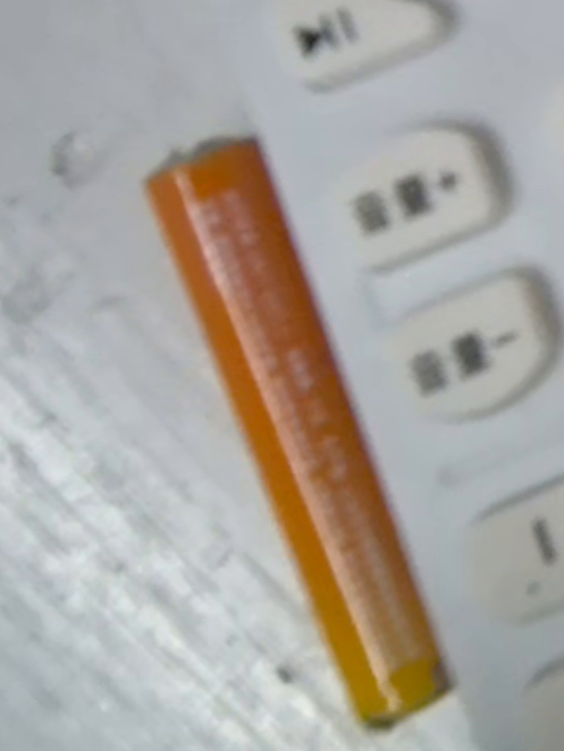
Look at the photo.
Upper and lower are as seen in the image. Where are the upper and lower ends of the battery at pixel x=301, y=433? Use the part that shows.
x=186, y=148 and x=414, y=712
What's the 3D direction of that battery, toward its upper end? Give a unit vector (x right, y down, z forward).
(-0.37, -0.93, 0.08)
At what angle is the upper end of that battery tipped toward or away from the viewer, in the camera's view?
Away by 2 degrees
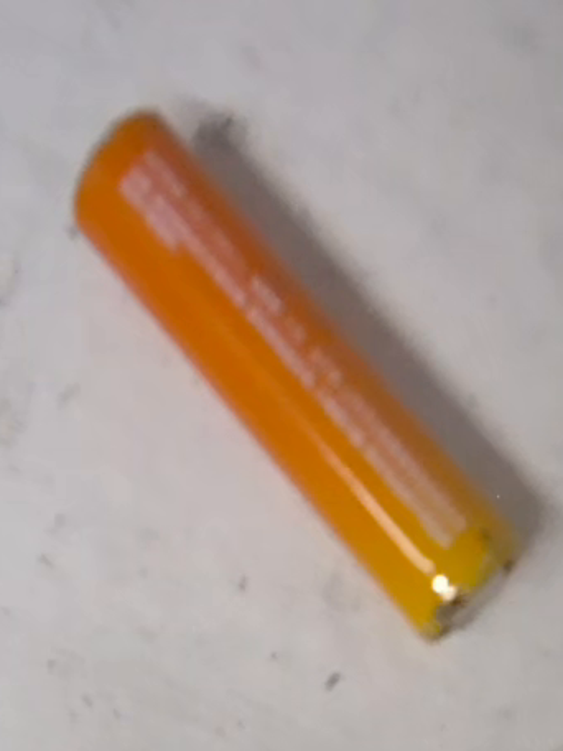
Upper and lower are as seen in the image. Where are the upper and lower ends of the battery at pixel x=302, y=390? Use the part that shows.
x=97, y=147 and x=480, y=601
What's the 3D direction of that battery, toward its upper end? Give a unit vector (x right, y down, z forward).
(-0.66, -0.66, 0.36)
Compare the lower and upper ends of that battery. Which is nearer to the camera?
Lower
